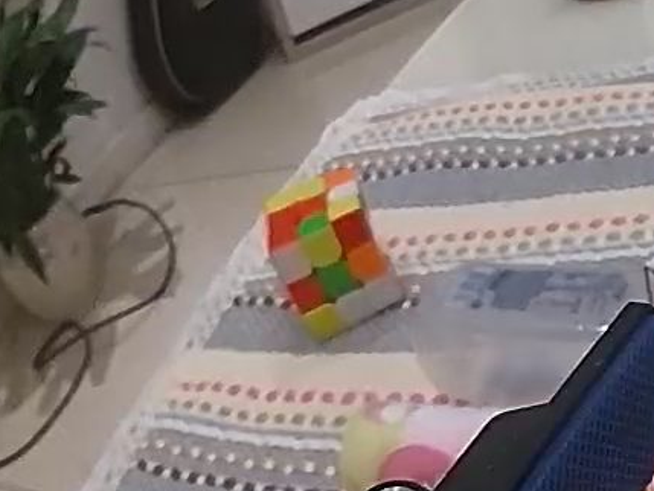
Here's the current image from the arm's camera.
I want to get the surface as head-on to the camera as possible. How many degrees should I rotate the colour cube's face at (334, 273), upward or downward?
turn it up by 26°
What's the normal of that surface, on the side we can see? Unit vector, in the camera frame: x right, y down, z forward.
x=0.10, y=0.42, z=-0.90
